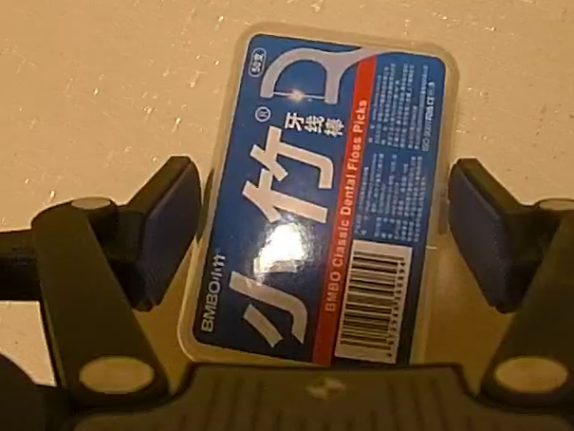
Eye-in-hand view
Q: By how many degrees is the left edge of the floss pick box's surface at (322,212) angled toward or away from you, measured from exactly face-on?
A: 2° away
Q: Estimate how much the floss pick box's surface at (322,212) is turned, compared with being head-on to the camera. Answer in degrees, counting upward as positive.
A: 7
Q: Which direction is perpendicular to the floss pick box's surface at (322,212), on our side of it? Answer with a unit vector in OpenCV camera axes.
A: (-0.09, -0.11, -0.99)
